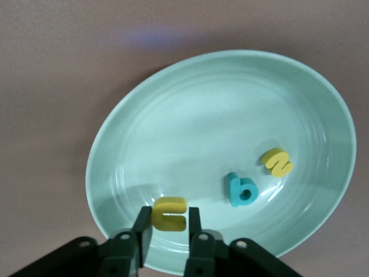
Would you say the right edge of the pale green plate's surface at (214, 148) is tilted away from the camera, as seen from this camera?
Yes
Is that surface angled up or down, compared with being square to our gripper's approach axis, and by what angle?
20 deg down
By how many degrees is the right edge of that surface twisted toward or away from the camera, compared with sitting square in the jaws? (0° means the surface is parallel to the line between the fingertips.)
5 deg away from the camera
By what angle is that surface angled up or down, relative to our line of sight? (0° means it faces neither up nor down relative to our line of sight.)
29 deg down
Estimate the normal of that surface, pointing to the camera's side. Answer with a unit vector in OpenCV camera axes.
(0.10, 0.44, -0.89)
